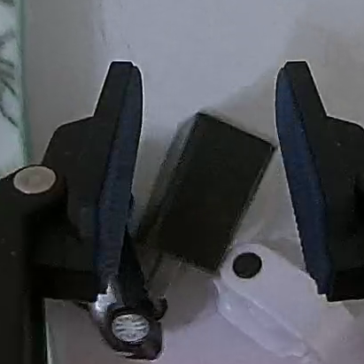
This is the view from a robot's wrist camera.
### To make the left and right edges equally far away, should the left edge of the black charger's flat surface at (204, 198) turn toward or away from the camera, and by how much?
turn it 12 degrees away from the camera

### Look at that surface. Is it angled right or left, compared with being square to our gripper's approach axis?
right

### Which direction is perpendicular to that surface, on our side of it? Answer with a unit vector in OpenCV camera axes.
[0.17, -0.02, -0.99]

